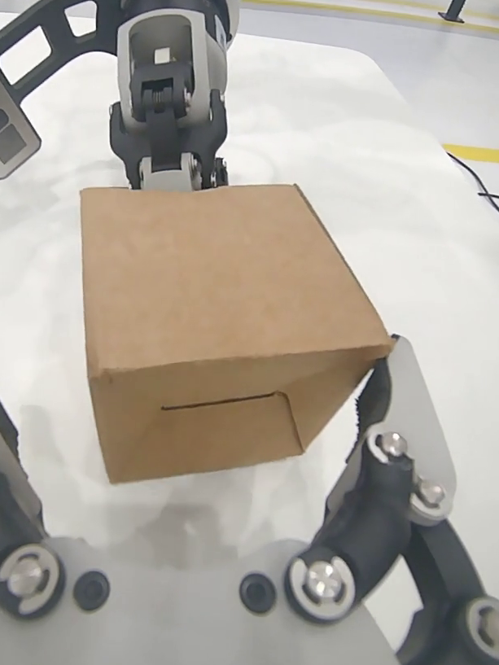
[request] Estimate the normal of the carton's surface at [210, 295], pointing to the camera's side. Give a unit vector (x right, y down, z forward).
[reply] x=0.17, y=-0.58, z=-0.80
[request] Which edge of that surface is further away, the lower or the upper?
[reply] The upper edge
